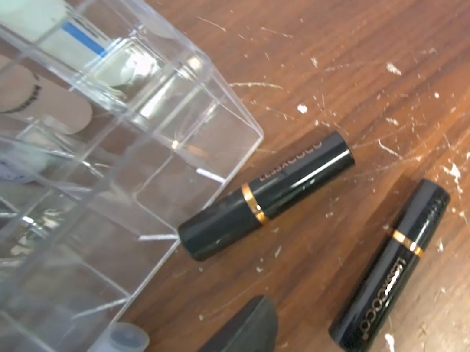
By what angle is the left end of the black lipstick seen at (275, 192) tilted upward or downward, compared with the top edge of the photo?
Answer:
downward by 31 degrees
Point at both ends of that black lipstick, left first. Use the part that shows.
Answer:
(184, 248) and (348, 147)
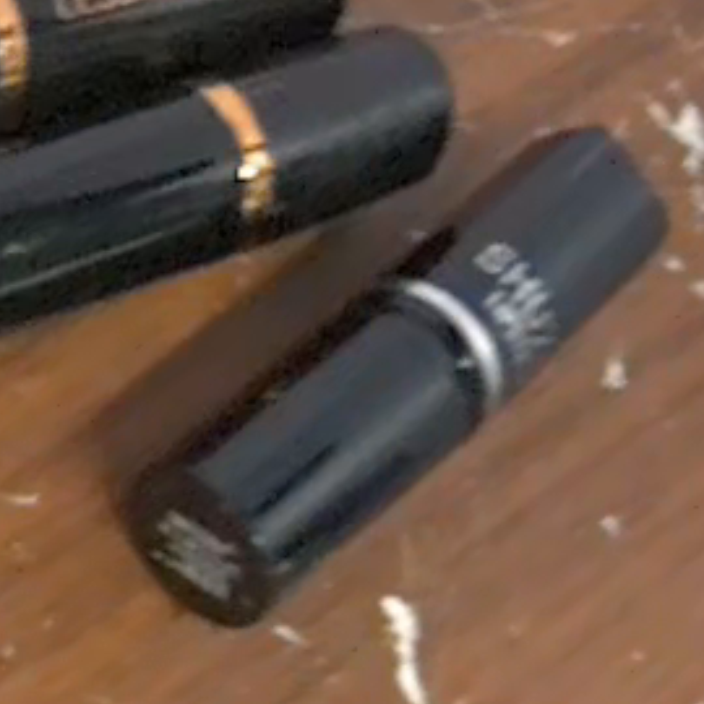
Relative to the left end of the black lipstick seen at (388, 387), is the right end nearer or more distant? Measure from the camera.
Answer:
more distant
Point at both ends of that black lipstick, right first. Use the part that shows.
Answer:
(636, 164) and (165, 588)
